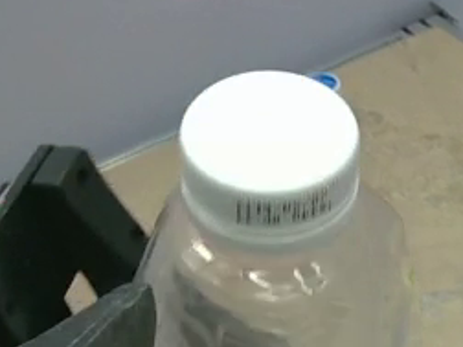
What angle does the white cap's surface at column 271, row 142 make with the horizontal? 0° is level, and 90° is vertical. 12 degrees.
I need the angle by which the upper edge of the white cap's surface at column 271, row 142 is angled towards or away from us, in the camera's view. Away by 44 degrees.
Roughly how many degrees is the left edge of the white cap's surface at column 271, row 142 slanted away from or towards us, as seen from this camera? Towards by 3 degrees.
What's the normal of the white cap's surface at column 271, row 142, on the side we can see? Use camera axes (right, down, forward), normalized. (0.00, -0.66, -0.75)
